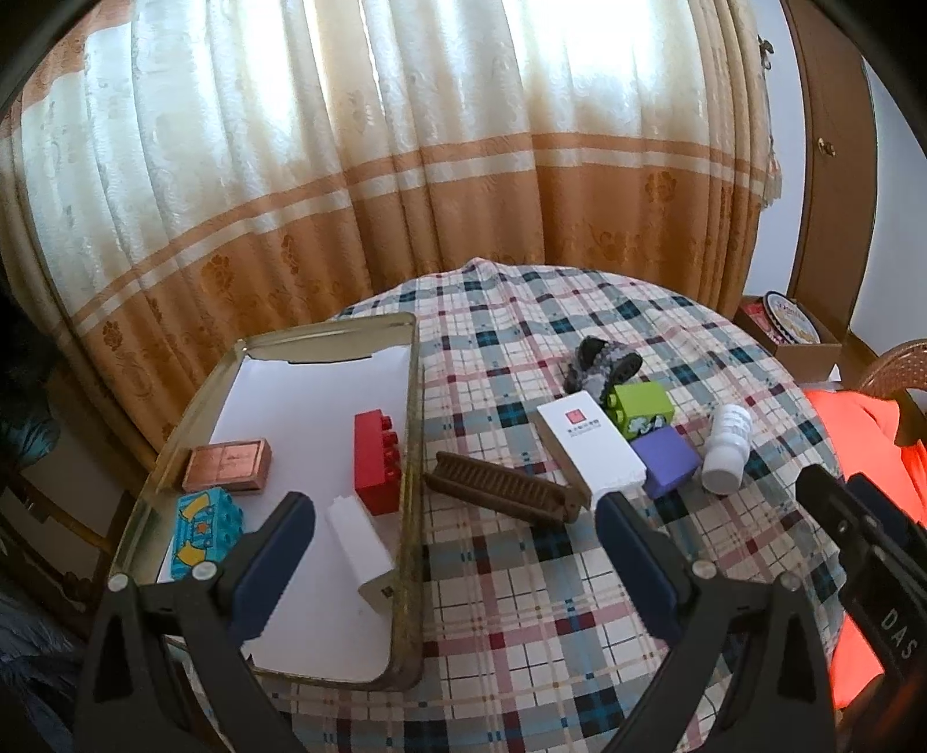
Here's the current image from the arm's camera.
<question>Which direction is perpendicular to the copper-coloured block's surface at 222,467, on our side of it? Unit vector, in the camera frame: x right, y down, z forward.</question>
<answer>x=-0.02, y=-0.78, z=-0.63</answer>
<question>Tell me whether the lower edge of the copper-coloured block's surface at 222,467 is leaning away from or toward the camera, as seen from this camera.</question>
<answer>Toward.</answer>
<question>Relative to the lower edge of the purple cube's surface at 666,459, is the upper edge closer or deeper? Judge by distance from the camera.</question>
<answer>Deeper.</answer>
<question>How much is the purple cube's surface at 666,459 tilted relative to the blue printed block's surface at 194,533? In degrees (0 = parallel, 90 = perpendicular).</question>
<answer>6 degrees.</answer>
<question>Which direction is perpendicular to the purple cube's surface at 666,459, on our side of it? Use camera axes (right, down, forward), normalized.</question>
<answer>x=-0.13, y=-0.76, z=-0.64</answer>
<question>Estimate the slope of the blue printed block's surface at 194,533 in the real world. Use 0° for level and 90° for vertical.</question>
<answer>6 degrees.</answer>
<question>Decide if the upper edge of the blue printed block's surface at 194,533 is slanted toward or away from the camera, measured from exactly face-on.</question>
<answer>Away.</answer>
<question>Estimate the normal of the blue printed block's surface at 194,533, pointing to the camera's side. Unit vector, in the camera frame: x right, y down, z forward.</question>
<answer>x=-0.05, y=-0.80, z=-0.59</answer>
